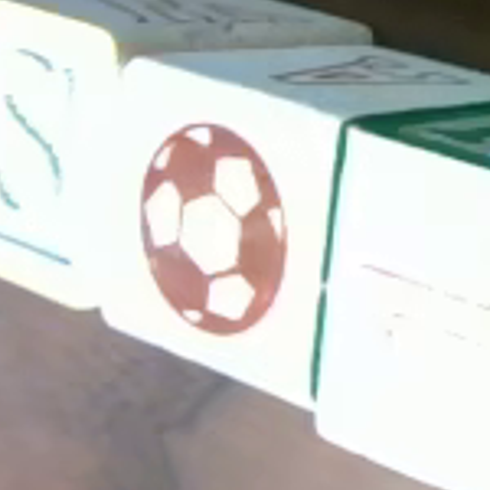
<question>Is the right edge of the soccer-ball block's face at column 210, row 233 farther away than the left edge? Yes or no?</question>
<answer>no</answer>
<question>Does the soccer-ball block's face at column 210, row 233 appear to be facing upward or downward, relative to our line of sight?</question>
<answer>down</answer>
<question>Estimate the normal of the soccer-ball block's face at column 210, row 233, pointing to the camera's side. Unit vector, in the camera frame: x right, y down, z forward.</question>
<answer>[-0.81, 0.14, -0.57]</answer>
